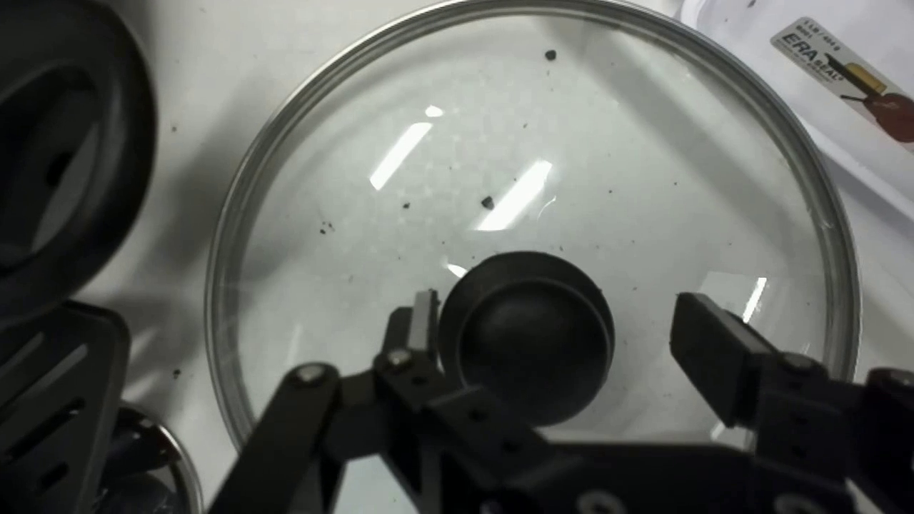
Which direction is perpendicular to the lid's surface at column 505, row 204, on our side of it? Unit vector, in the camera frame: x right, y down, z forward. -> x=0.01, y=-0.02, z=-1.00
